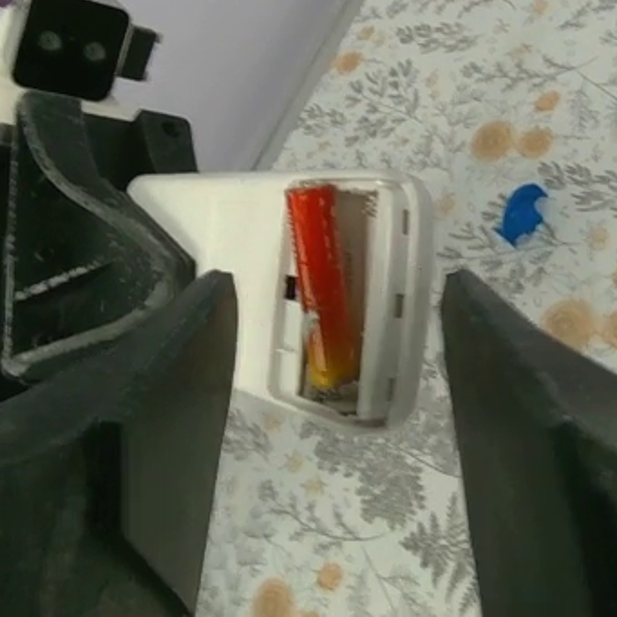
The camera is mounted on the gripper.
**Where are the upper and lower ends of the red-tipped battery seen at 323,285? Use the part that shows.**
307,185 and 339,387

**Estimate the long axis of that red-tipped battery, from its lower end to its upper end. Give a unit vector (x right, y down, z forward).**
x=-0.16, y=-0.99, z=-0.01

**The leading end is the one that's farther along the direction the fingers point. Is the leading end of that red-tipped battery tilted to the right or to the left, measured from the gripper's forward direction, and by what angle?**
Left by 11 deg

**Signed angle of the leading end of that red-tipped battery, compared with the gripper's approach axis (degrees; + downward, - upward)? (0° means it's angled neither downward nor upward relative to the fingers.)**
-32

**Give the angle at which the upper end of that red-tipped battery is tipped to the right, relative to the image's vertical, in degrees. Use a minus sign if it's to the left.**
-9

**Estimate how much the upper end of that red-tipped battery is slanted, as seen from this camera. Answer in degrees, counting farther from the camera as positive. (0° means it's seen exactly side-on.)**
1

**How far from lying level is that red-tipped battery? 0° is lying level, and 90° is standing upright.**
26 deg

